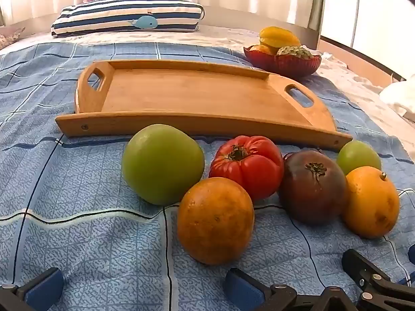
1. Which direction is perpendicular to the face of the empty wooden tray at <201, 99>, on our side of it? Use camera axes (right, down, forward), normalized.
(0.17, -0.81, -0.56)
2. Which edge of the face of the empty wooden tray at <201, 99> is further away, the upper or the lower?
Upper
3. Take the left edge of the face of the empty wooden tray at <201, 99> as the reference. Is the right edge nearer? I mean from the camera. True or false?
False
